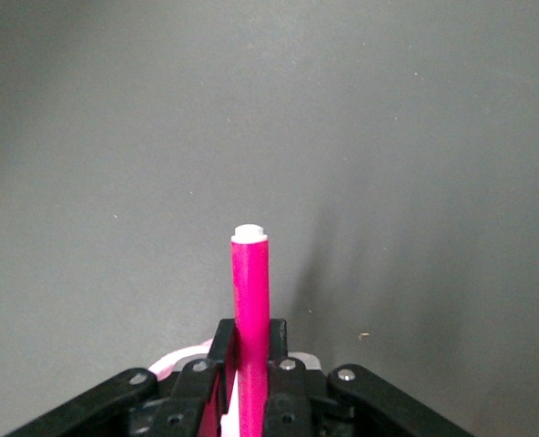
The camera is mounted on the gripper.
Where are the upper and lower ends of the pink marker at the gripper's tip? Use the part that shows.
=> x=249, y=224 and x=254, y=436
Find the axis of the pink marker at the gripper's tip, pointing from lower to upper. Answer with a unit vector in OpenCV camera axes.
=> [-0.02, -1.00, -0.08]
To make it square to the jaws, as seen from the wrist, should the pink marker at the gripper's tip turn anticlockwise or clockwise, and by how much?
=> 0 degrees
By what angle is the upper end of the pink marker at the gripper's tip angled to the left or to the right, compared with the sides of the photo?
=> 1 degree left
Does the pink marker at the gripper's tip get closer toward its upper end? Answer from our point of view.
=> yes
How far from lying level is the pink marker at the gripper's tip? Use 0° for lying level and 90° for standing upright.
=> 18 degrees
